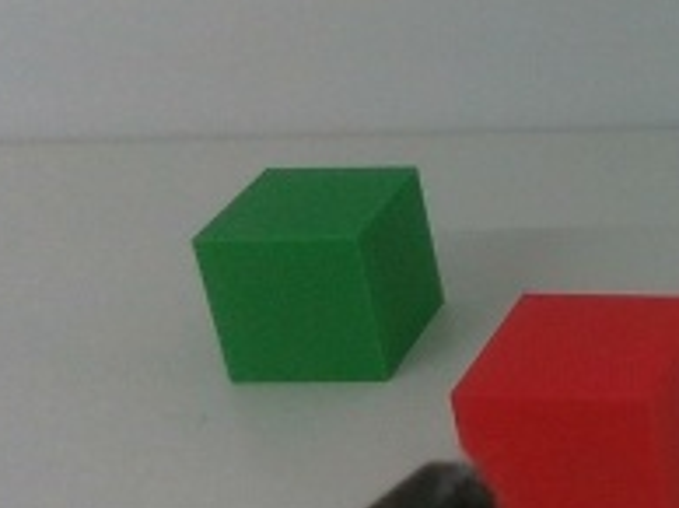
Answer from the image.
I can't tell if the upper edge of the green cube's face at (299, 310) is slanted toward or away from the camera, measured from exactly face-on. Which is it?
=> toward
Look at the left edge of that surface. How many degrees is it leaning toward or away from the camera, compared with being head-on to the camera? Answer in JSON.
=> {"direction": "away", "degrees": 18}
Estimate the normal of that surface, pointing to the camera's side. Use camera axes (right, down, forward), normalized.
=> [-0.26, 0.46, -0.85]
